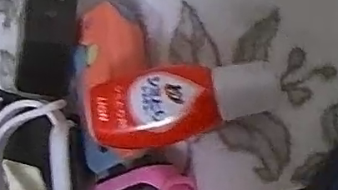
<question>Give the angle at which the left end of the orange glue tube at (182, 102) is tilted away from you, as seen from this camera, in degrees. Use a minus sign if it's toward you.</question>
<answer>8</answer>
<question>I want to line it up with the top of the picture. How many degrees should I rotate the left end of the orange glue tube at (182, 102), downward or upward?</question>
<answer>turn it up by 14°</answer>
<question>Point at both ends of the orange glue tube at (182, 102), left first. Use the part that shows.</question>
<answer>(89, 125) and (276, 79)</answer>
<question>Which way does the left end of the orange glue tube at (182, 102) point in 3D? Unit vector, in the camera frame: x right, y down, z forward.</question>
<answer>(-0.96, 0.23, 0.15)</answer>
